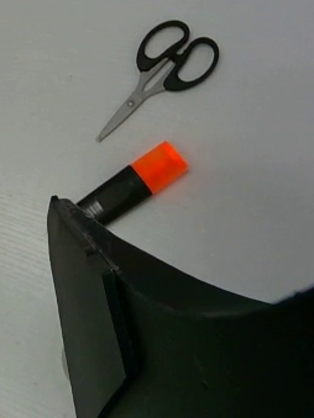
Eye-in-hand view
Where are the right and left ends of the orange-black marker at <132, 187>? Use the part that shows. <180, 155> and <86, 217>
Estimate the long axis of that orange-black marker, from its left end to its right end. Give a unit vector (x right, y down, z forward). (0.82, -0.56, 0.11)
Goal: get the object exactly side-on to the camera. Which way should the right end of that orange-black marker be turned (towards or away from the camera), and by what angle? Turn it 6° towards the camera.
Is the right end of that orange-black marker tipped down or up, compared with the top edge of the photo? Up.
